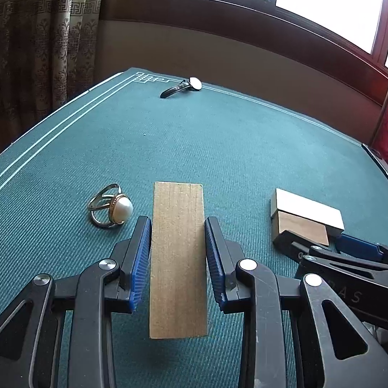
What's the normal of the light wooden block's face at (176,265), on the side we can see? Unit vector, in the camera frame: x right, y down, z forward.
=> x=0.19, y=-0.50, z=-0.84
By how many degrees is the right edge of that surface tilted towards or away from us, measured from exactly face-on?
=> 8 degrees away from us
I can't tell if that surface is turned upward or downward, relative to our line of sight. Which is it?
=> upward
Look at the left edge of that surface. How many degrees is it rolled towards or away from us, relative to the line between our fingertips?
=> 6 degrees towards us
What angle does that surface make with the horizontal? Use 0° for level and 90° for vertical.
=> 14 degrees
